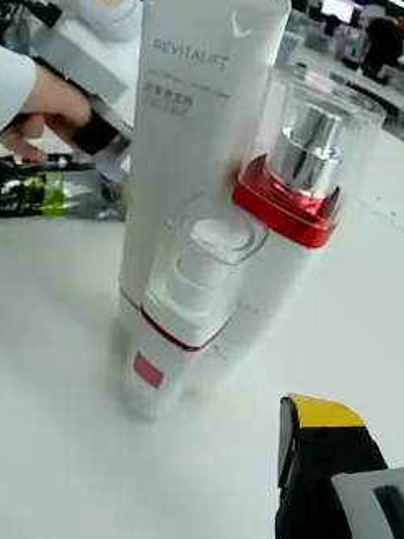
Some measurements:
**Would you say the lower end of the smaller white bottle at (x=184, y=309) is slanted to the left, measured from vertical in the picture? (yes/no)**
Yes.

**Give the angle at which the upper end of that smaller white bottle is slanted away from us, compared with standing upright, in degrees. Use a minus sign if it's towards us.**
8

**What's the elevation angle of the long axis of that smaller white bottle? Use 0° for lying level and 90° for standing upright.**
82 deg.

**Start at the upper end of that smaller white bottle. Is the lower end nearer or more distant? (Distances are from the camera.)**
More distant.

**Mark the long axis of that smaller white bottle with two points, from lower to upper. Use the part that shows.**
(x=132, y=411) and (x=228, y=203)

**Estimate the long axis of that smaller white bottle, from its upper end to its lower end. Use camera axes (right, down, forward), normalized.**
(-0.33, 0.75, 0.58)

